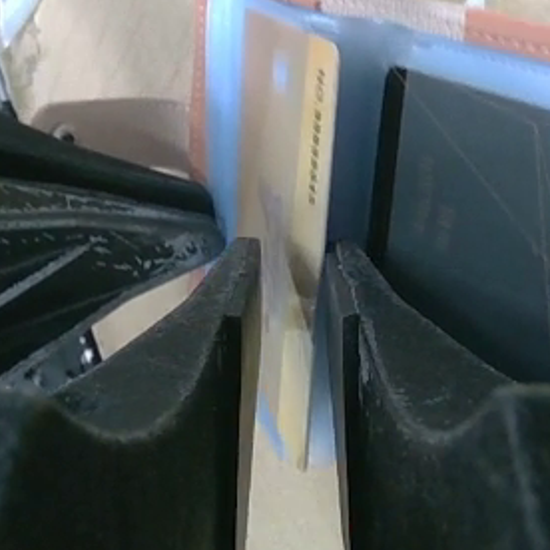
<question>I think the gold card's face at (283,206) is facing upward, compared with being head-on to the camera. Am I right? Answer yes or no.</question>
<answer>no</answer>
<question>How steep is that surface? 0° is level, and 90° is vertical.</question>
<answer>10 degrees</answer>
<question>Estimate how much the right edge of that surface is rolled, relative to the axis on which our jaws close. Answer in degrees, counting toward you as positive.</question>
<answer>67</answer>
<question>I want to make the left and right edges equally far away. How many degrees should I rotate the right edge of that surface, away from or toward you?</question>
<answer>turn it 69 degrees away from me</answer>
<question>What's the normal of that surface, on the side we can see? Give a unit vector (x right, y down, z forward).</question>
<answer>(-0.93, 0.11, -0.35)</answer>
